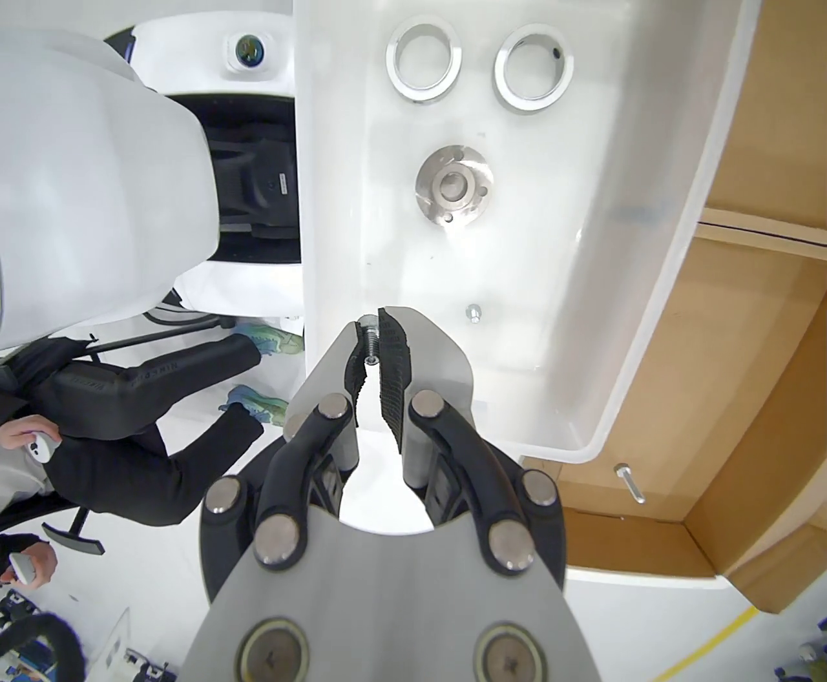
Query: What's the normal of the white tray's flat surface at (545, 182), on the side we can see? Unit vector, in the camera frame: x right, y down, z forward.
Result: (-0.15, 0.45, -0.88)
